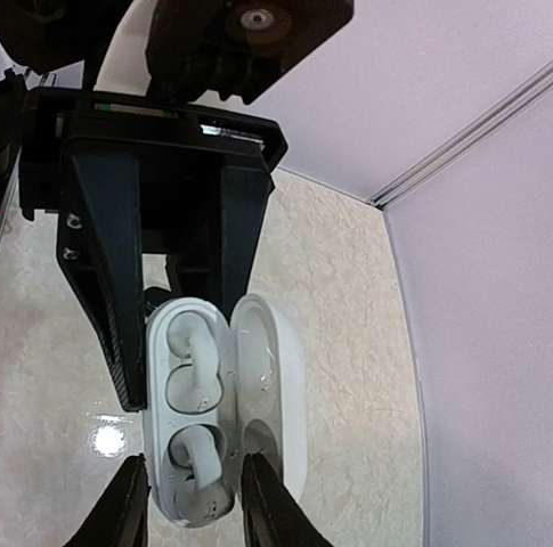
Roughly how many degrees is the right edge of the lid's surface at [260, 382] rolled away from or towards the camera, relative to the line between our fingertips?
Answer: 61° towards
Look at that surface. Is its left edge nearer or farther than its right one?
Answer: farther
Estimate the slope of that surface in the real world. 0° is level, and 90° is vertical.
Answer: 87°
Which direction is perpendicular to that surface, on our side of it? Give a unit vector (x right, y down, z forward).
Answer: x=-0.76, y=-0.09, z=-0.65
